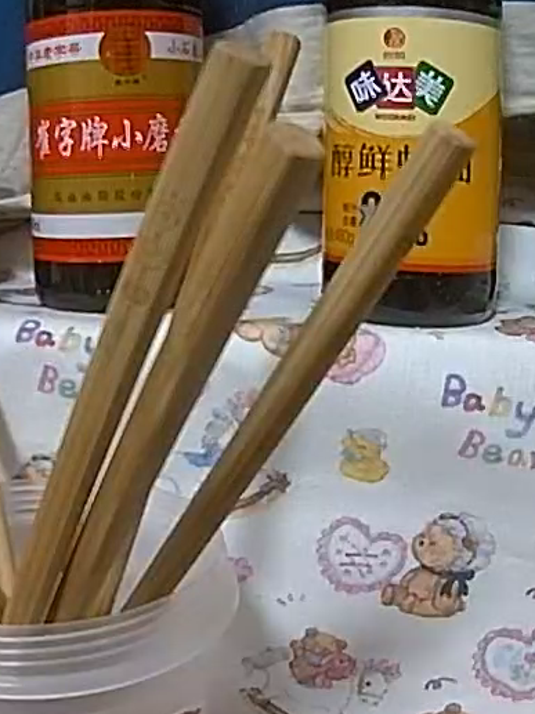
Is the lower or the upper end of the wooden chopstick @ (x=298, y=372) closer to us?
upper
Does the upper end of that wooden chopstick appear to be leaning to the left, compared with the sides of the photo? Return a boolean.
false
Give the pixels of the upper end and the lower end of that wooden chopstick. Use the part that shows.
(x=457, y=129) and (x=137, y=614)
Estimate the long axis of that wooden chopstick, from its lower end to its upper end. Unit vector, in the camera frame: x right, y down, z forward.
[0.45, -0.73, -0.51]
